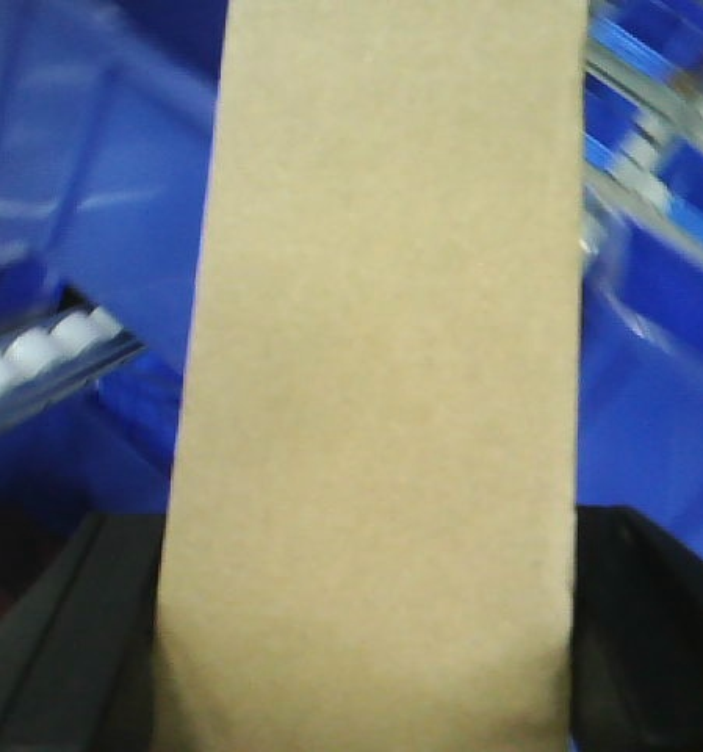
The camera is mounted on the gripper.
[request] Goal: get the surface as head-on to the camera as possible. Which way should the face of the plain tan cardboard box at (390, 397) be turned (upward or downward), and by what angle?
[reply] Turn it down by 6°
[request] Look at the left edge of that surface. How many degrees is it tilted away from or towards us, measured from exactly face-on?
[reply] 0°
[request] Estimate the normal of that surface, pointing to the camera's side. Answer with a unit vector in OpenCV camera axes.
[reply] x=-0.06, y=-0.14, z=-0.99
